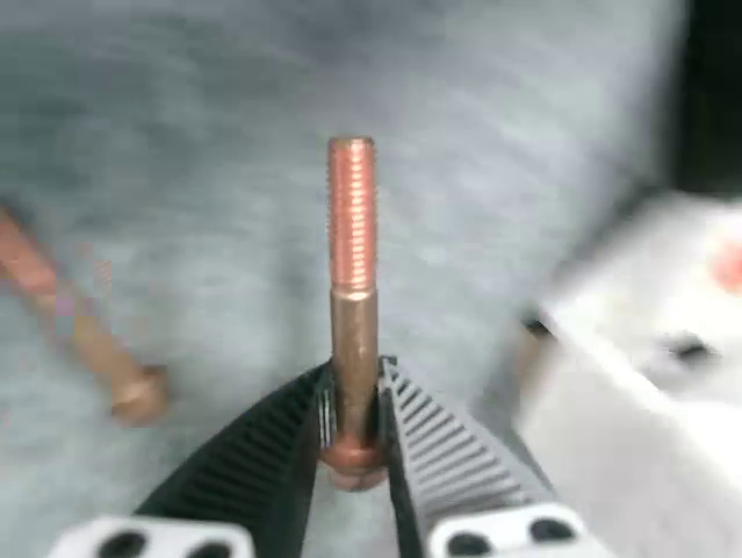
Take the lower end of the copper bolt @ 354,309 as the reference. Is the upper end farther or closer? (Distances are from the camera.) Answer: Closer.
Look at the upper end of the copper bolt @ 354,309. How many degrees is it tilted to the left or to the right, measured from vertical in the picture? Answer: 1° to the left.
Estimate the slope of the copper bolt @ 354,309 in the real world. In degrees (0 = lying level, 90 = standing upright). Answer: 10°.
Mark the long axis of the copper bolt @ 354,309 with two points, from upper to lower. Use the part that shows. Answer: 350,137 and 357,488
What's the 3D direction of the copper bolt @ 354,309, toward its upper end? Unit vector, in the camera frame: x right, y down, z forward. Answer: [-0.01, -0.95, -0.30]
